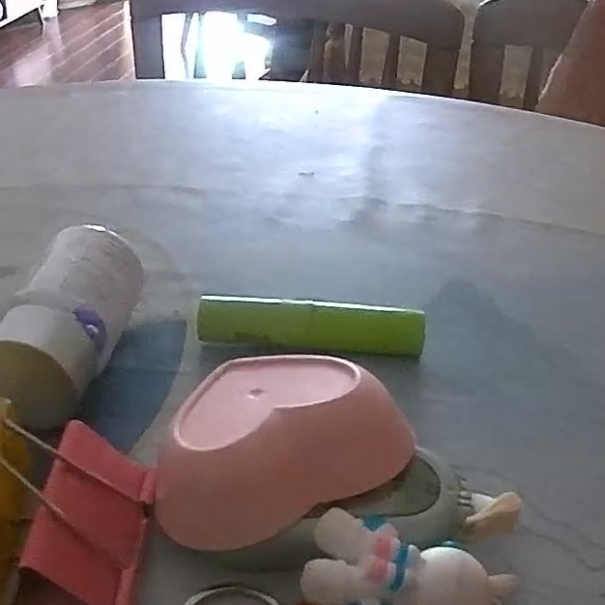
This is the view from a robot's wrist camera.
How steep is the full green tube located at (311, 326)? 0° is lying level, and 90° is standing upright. 2°
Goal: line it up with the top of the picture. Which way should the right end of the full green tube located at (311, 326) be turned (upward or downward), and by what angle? turn it up by 5°
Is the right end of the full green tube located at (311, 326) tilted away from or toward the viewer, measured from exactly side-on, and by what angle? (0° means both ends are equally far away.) toward by 2°
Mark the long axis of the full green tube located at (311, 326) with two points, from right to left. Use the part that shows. (426, 339) and (195, 317)
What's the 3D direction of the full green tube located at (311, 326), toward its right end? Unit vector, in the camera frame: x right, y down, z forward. (0.99, 0.09, -0.05)
